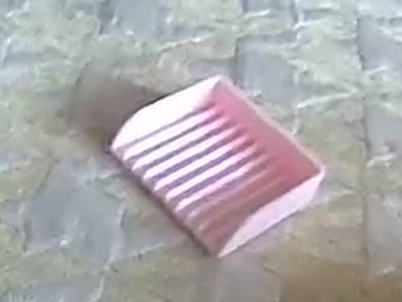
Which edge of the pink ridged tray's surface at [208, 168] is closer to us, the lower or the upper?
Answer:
lower
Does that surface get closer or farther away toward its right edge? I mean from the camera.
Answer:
farther away
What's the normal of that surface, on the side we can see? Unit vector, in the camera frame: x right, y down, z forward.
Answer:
(0.23, -0.66, -0.71)
